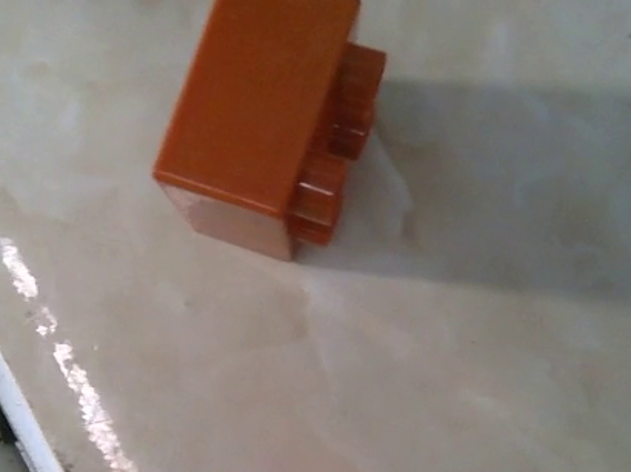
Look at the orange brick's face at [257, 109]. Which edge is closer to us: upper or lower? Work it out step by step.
Normal (right, down, forward): x=0.02, y=-0.24, z=-0.97
Result: lower

